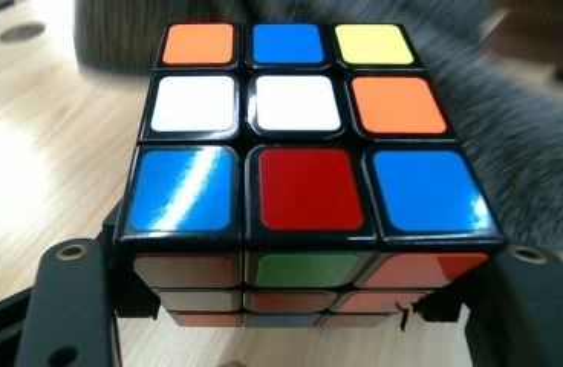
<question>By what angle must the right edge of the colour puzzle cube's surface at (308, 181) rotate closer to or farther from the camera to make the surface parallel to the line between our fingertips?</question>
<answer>0 degrees</answer>
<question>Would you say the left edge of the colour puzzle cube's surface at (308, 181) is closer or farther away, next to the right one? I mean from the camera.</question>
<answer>closer</answer>
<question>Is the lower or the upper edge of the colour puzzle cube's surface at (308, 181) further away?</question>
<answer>the upper edge</answer>
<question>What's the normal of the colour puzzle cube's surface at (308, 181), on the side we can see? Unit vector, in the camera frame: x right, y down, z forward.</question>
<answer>[0.10, -0.52, -0.85]</answer>
